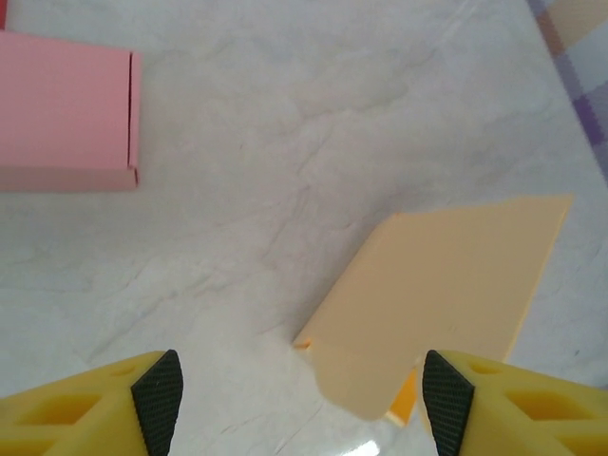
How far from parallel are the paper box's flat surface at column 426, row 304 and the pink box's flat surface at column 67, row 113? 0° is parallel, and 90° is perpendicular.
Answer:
77°
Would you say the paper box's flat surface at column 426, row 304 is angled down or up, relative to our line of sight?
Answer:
up
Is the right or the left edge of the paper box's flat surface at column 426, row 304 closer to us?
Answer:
right
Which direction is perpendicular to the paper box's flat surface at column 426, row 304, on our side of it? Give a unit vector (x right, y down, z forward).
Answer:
x=-0.64, y=-0.70, z=-0.31
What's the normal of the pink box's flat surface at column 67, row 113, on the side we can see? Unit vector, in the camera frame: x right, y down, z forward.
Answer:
x=0.37, y=-0.25, z=-0.90
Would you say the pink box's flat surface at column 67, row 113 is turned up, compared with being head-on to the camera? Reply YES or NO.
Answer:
YES
